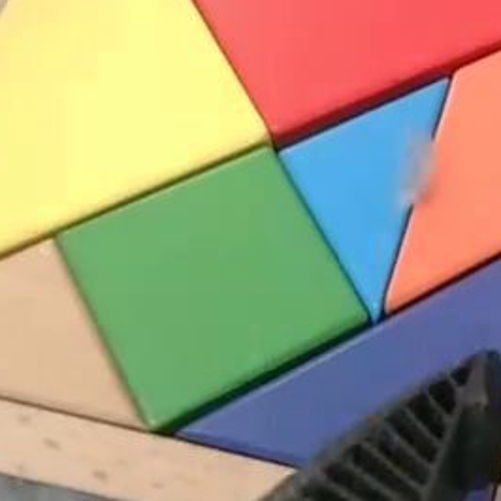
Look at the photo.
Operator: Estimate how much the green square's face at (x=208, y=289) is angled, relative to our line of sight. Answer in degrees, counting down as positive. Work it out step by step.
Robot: Normal (right, down, forward): (-0.14, -0.31, -0.94)
Result: -16
